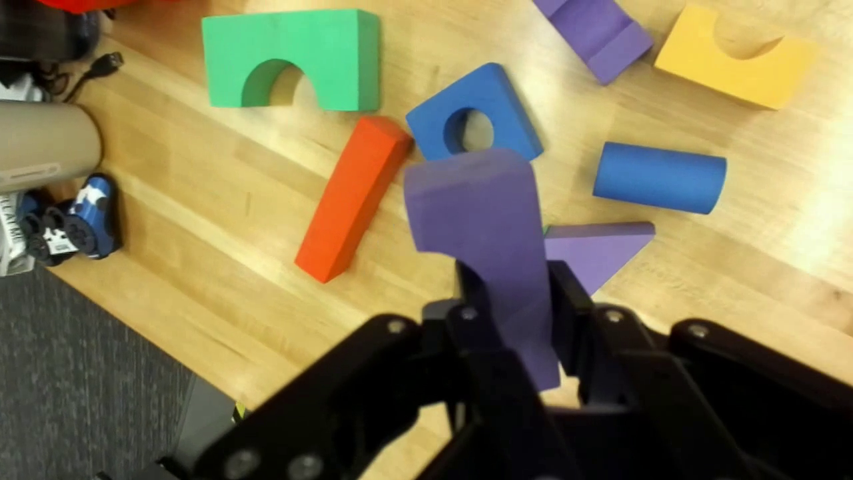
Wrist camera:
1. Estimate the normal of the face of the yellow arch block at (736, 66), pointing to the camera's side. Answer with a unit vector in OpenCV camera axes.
(-0.29, 0.19, -0.94)
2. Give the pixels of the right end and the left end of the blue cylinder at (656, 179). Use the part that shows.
(722, 189) and (597, 170)
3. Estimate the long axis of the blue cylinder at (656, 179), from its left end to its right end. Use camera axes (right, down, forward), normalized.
(0.93, 0.21, -0.30)
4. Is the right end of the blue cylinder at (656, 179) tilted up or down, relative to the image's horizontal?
down
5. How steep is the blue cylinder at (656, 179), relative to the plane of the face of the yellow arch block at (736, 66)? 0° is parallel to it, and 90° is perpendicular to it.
3°
